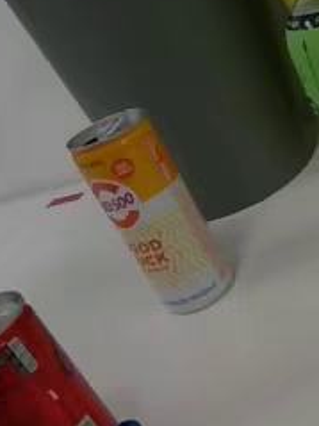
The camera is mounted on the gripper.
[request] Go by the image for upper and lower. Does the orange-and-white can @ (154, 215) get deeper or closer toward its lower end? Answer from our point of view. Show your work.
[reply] Ends: lower (204, 306); upper (100, 119)
Axis, upper to lower (right, down, forward): (0.44, 0.84, 0.34)
Result: Deeper.
